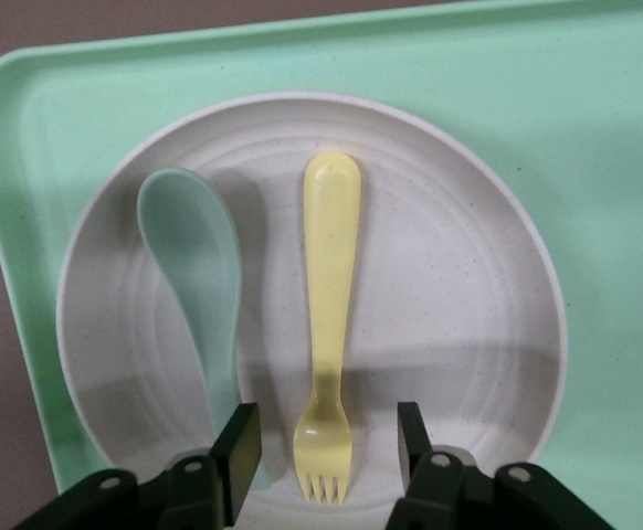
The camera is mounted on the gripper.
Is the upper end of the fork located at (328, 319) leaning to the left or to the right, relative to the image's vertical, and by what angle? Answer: Right by 2 degrees.
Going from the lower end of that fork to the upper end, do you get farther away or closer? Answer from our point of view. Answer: Closer.
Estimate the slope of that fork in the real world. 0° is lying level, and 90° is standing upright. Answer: 0 degrees.
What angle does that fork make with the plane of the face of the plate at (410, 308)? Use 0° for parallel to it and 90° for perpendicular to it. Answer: 1 degree.
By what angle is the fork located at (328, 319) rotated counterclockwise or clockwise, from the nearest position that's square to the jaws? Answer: CW by 3 degrees.
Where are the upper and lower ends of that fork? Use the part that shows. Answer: (333, 152) and (322, 502)
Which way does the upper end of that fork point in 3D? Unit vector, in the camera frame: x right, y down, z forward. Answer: [0.03, -0.98, -0.20]
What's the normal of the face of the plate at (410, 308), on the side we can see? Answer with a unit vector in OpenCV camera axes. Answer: [-0.14, 0.21, -0.97]
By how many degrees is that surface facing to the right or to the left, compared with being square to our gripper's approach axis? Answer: Left by 4 degrees.
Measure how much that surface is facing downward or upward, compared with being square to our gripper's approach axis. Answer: Down by 6 degrees.
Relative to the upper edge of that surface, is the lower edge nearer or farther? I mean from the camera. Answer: Farther.
